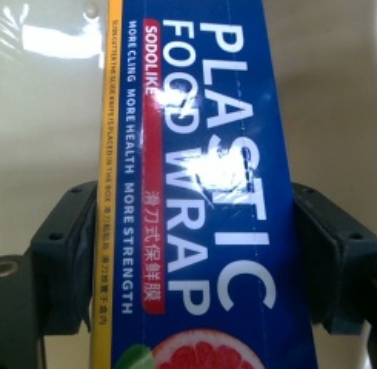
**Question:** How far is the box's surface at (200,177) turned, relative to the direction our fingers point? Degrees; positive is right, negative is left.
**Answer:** 7

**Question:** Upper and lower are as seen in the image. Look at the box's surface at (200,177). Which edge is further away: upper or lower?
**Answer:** upper

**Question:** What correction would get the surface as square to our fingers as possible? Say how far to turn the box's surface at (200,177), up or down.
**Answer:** turn it down by 35 degrees

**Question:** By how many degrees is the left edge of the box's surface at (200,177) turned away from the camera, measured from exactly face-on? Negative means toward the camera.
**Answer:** -14

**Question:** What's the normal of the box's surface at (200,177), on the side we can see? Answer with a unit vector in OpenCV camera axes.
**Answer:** x=0.20, y=-0.28, z=-0.94

